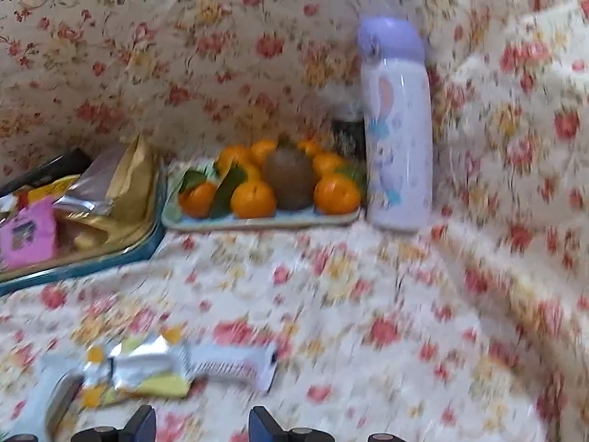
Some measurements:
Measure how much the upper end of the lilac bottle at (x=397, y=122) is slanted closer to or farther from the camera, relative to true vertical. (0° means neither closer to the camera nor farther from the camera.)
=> Farther by 21 deg.
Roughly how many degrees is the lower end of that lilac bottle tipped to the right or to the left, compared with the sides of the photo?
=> Right by 3 deg.
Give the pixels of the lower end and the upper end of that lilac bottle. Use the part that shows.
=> (x=396, y=230) and (x=386, y=16)
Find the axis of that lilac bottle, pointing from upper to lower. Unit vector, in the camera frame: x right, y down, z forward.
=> x=0.02, y=0.97, z=0.25
